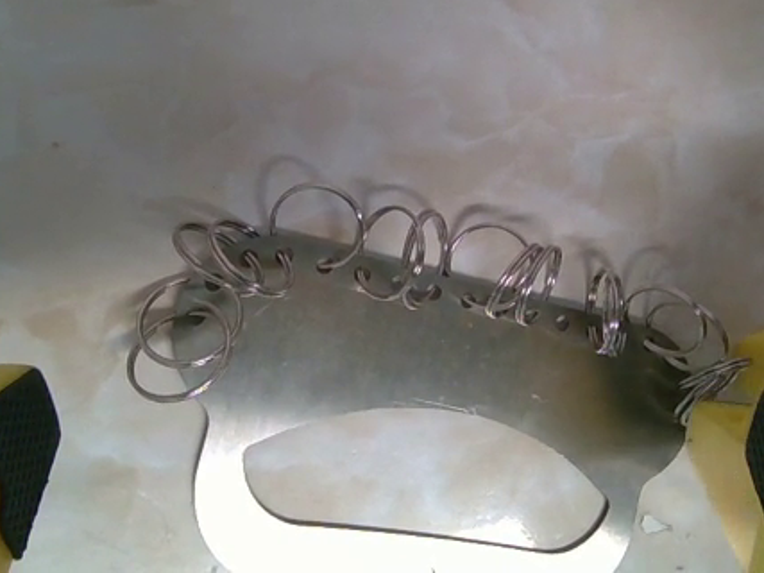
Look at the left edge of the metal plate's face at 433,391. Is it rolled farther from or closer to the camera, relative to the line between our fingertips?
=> Closer.
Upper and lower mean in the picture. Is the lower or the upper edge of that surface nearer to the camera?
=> Upper.
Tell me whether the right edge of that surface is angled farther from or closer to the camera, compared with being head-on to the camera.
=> Farther.
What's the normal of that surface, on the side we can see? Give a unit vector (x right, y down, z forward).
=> x=0.33, y=0.08, z=-0.94
